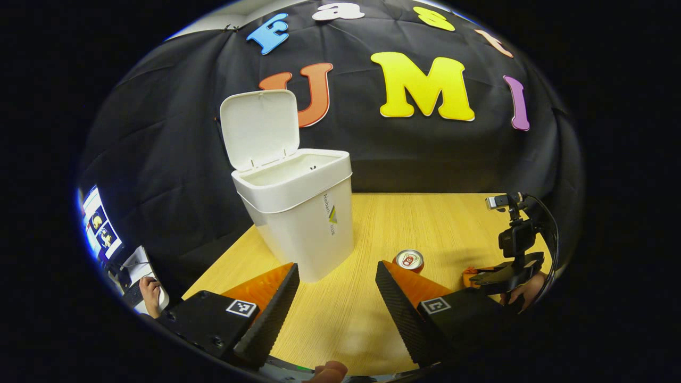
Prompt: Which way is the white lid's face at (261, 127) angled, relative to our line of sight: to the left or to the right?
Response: right

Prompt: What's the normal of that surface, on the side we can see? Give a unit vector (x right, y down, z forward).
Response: (0.77, 0.29, -0.57)

